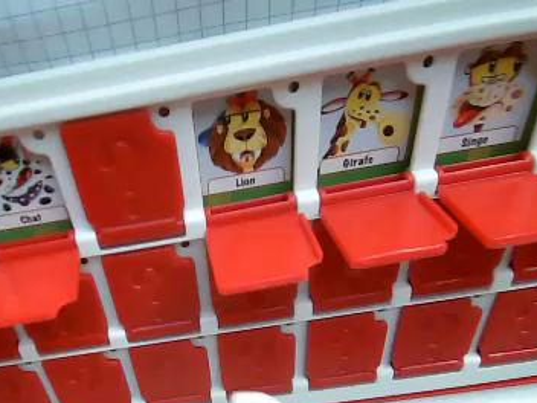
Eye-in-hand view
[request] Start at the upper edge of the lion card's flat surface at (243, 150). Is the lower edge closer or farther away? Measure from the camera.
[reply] farther away
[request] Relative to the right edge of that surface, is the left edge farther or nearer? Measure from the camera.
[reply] nearer
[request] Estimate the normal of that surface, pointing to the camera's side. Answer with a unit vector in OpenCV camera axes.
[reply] x=0.19, y=0.55, z=-0.81
